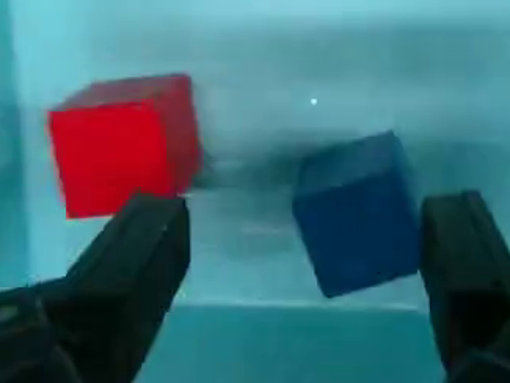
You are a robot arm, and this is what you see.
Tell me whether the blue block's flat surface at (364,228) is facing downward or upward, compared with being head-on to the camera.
Down.
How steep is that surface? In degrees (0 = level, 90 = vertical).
3 degrees.
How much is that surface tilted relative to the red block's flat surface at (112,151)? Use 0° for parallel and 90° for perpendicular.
3 degrees.
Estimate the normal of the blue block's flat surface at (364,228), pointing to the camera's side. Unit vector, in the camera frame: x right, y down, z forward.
[-0.16, 0.37, -0.91]
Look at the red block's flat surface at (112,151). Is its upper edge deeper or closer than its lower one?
Closer.
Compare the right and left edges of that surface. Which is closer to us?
Right.
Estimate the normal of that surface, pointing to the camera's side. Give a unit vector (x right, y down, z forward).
[-0.16, 0.42, -0.89]
